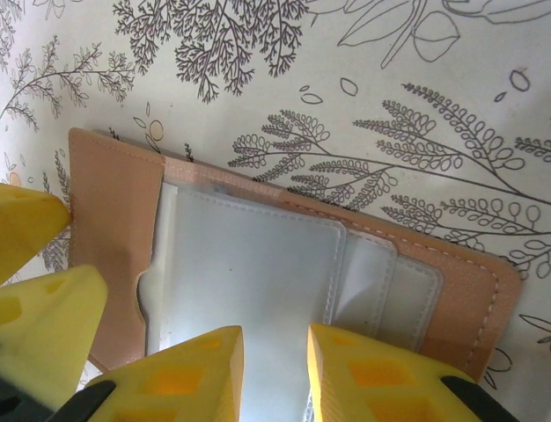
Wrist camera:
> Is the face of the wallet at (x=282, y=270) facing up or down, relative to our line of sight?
down
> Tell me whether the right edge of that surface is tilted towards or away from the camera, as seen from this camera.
towards the camera
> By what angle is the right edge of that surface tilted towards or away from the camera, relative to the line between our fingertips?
towards the camera by 31 deg
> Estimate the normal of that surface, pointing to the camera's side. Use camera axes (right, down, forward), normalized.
x=-0.51, y=0.17, z=-0.85
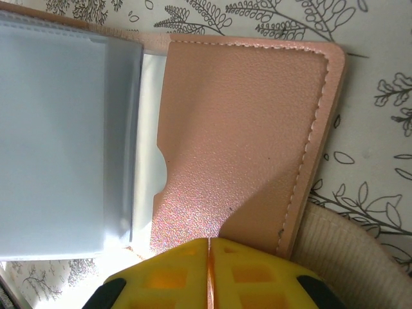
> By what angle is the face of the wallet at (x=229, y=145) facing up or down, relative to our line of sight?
down by 6 deg
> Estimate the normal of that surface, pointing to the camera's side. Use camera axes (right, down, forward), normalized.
x=-0.61, y=0.12, z=-0.78
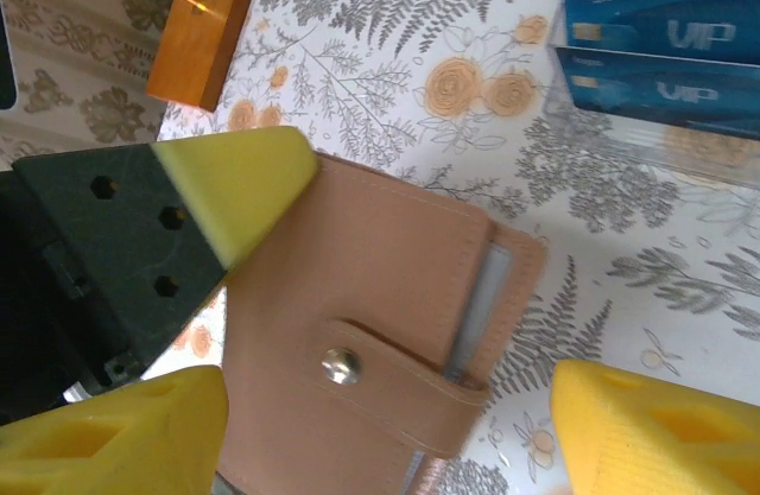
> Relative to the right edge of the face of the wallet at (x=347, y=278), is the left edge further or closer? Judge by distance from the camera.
further
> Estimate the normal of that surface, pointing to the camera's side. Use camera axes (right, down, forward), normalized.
x=-0.37, y=0.06, z=-0.93
